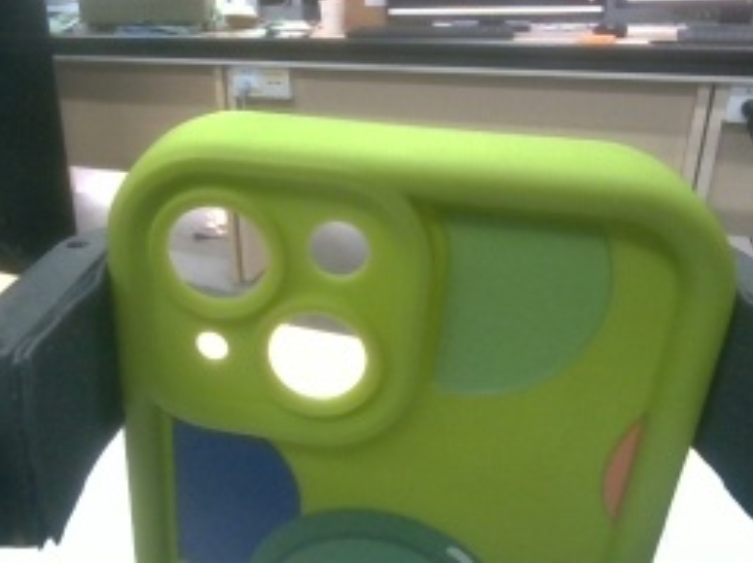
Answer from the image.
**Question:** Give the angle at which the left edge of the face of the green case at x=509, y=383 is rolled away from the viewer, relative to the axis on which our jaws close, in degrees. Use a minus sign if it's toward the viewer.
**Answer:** 6

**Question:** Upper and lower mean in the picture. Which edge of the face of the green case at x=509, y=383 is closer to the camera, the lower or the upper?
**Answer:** Upper.

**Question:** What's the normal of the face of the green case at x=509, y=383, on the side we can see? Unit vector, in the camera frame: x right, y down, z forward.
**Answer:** x=-0.03, y=0.39, z=-0.92

